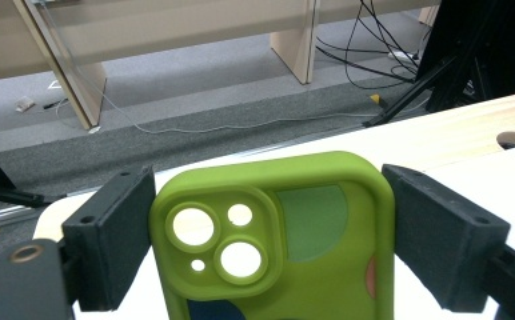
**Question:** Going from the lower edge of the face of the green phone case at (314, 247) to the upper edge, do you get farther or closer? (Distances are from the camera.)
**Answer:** closer

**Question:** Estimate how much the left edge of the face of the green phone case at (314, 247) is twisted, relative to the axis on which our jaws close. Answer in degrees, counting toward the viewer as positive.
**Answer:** -1

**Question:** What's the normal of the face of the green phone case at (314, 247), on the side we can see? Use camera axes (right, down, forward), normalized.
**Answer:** (0.04, 0.19, -0.98)

